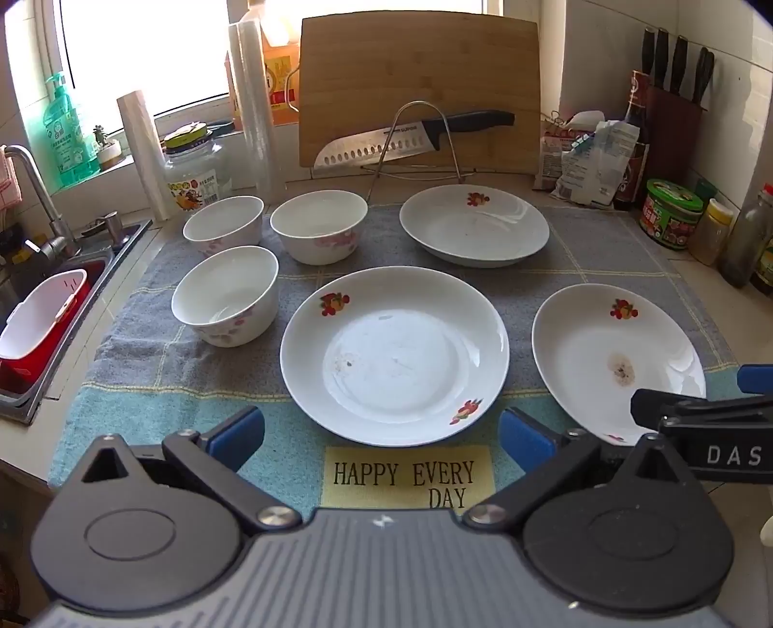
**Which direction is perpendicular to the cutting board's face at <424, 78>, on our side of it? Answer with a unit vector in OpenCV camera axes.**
[-0.09, 0.39, -0.92]

